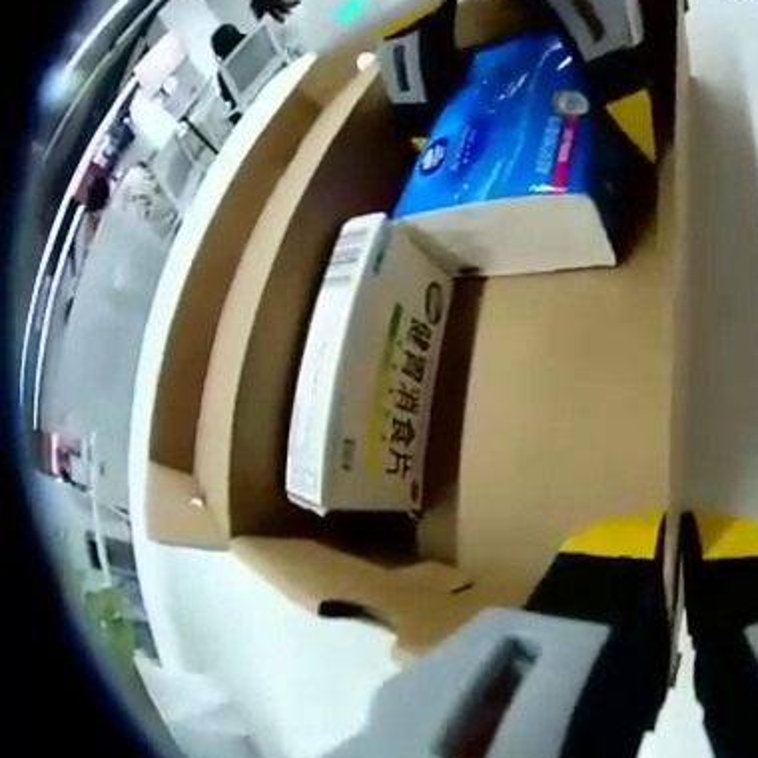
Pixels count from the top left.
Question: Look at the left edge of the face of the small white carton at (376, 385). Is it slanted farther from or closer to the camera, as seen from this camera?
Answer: Closer

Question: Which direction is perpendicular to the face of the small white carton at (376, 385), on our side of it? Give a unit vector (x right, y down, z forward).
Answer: (0.70, 0.05, -0.71)

